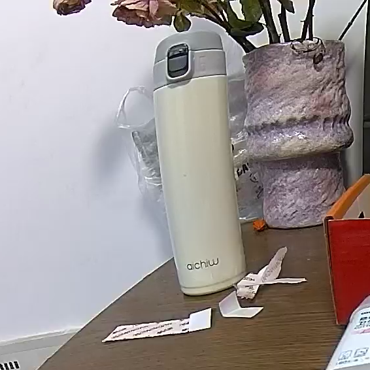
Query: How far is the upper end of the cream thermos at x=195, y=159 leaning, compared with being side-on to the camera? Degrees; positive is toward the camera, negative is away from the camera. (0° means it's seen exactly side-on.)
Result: 4
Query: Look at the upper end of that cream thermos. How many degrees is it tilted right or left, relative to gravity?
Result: 0°
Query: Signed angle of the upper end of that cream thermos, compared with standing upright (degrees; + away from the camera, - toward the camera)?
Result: -1
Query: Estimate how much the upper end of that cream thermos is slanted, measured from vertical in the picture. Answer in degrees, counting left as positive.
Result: 6
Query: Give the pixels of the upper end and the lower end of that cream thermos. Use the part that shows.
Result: x=187, y=26 and x=216, y=293
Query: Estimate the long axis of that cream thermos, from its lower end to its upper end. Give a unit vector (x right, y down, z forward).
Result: x=-0.19, y=-0.98, z=-0.11
